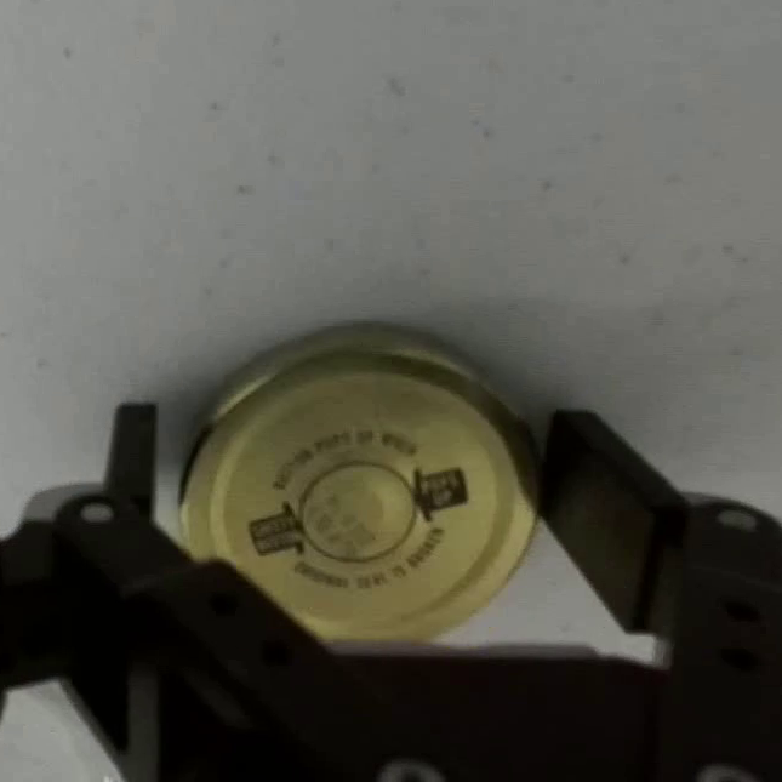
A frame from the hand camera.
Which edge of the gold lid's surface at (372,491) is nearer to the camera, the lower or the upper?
upper
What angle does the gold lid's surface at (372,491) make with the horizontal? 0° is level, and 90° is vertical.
7 degrees
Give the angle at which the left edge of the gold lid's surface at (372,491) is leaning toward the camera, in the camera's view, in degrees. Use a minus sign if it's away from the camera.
12
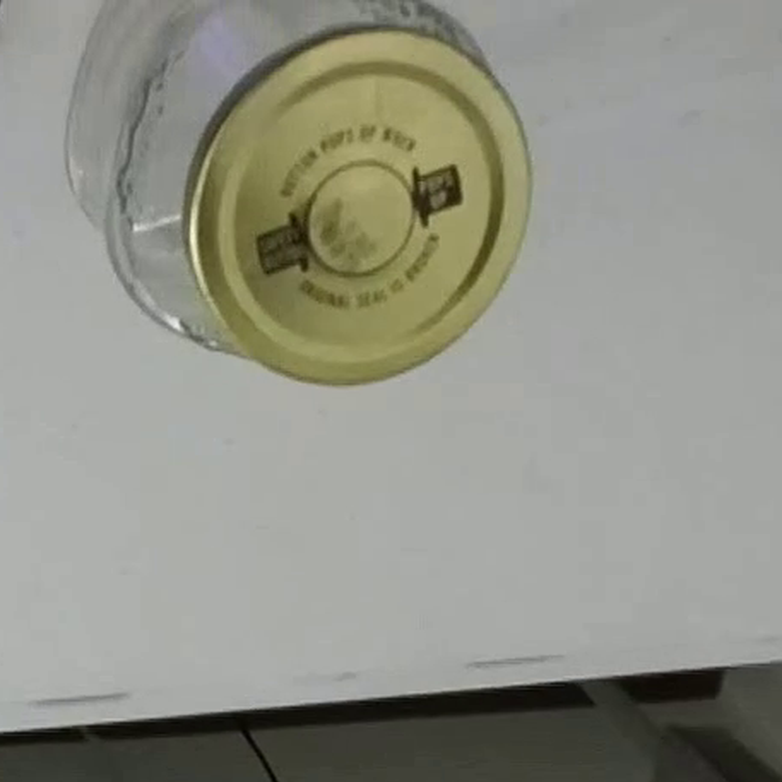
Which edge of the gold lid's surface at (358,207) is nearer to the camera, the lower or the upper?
upper
